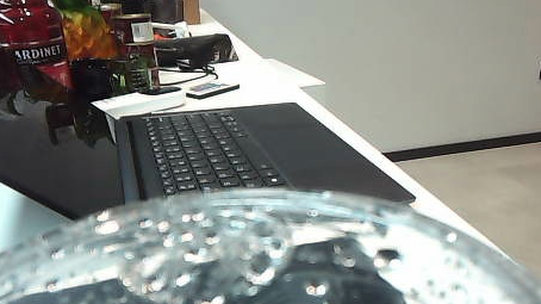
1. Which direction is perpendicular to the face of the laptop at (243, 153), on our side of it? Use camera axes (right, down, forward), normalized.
(-0.01, -0.94, -0.35)
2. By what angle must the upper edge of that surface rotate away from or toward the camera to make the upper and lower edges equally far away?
Turn it 70 degrees toward the camera.
